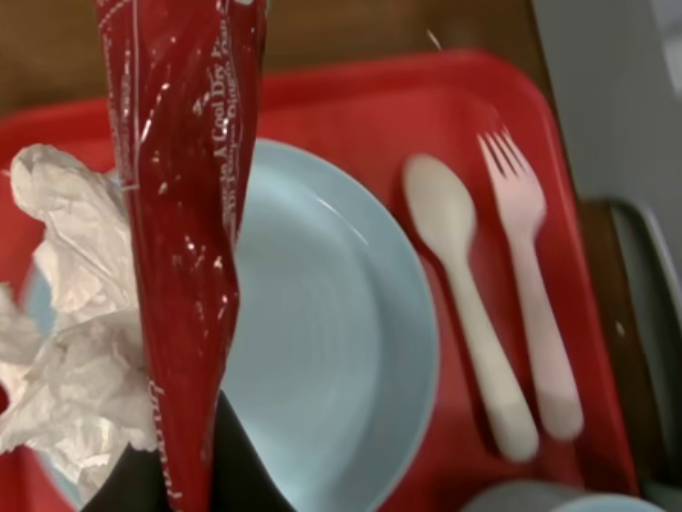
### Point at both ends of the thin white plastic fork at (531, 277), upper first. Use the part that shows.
(500, 129) and (564, 439)

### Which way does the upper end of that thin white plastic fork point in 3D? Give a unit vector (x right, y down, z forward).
x=-0.19, y=-0.98, z=-0.07

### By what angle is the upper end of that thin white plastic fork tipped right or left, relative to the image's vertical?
left by 12 degrees

